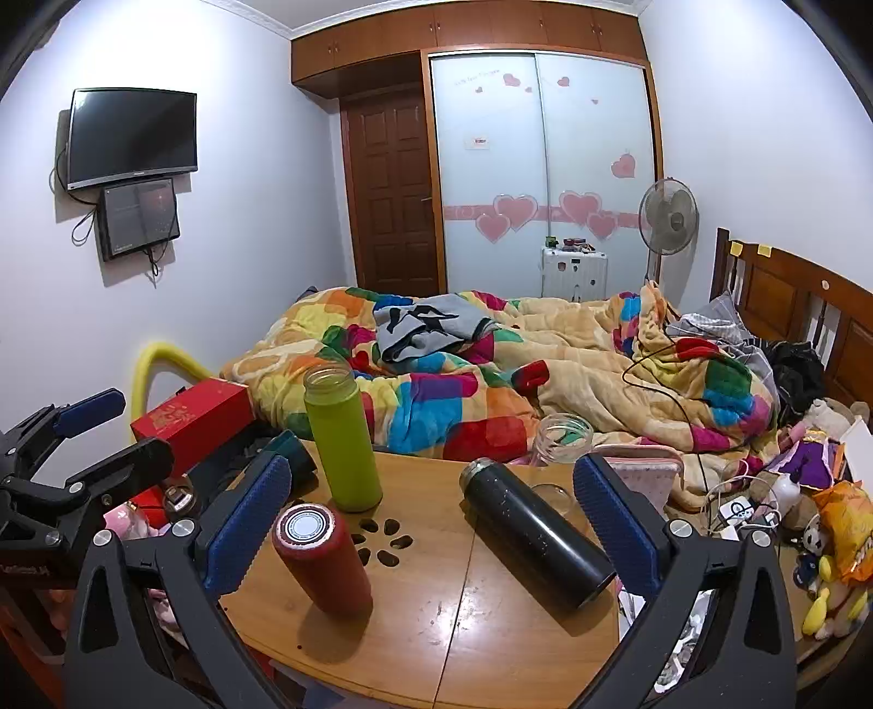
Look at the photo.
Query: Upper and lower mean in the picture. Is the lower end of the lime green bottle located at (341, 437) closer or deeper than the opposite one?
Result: deeper
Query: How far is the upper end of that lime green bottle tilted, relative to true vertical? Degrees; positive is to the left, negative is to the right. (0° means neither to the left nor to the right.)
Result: 1
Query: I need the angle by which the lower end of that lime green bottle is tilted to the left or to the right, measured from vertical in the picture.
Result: 14° to the right
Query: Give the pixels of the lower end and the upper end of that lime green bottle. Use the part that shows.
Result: (361, 511) and (324, 363)
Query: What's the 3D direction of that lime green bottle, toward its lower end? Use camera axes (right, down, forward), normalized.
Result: x=0.06, y=0.93, z=0.37
